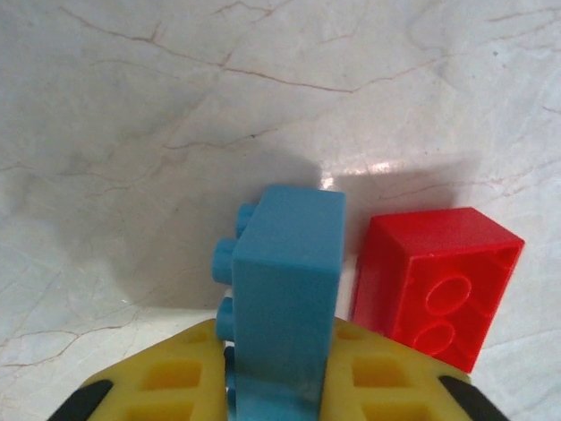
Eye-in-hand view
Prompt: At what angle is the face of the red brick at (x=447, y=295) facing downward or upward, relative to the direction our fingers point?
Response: 1 degree downward

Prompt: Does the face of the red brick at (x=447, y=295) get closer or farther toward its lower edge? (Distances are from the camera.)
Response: farther

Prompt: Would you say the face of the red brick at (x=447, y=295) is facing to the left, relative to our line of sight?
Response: no

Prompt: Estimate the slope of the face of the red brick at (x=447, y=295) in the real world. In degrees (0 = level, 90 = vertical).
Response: 3 degrees

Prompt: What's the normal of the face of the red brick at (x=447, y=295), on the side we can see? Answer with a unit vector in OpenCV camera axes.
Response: x=0.19, y=0.45, z=-0.87

